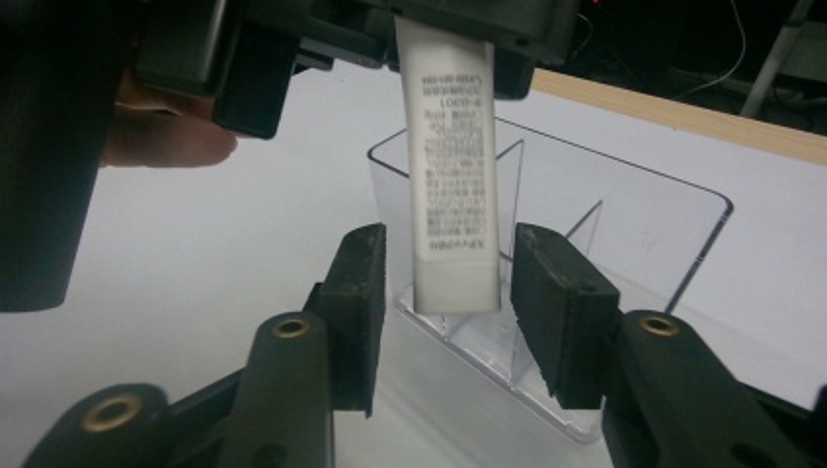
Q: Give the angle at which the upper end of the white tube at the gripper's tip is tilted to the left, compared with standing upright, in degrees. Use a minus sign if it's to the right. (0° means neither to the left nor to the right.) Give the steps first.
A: Ends: upper (449,12); lower (459,312)
Axis, lower to upper (right, down, forward): x=-0.04, y=-0.99, z=-0.10
Up: x=-0.07, y=-0.74, z=-0.67
Result: 1
